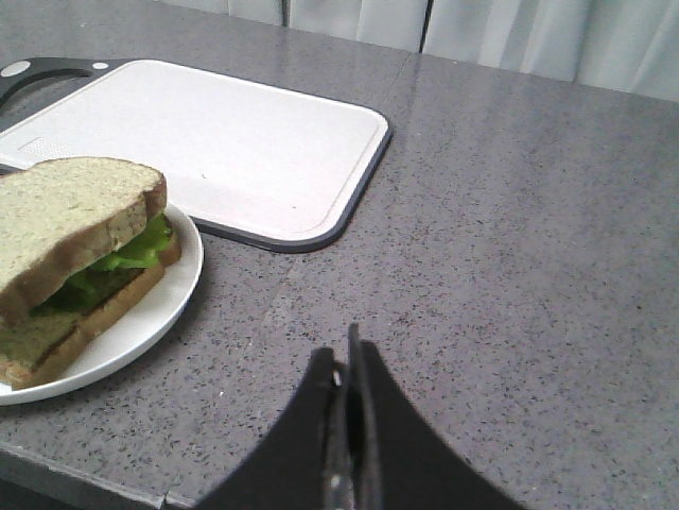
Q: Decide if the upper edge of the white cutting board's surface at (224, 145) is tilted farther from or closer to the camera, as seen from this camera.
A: Farther.
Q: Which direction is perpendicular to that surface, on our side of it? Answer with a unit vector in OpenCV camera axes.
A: x=0.08, y=-0.75, z=-0.65
